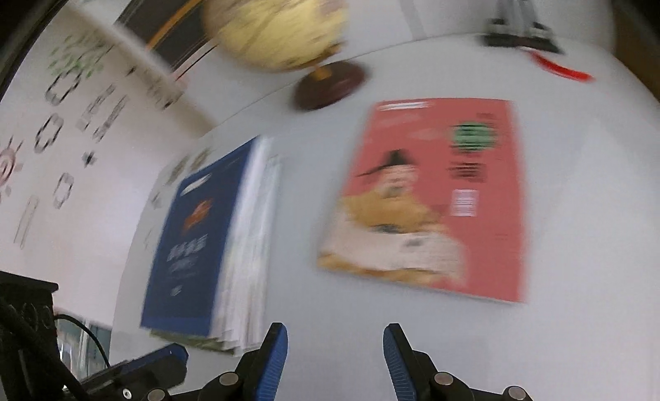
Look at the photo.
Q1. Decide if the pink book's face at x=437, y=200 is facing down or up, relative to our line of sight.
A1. up

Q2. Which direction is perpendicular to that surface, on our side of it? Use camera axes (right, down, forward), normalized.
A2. (-0.45, -0.53, -0.72)

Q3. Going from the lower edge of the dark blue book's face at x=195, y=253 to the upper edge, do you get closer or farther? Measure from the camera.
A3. farther

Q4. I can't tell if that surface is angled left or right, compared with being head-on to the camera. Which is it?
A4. left

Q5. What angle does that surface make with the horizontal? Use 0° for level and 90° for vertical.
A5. 0°

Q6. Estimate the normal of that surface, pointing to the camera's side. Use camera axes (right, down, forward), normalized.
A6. (-0.44, -0.55, -0.71)

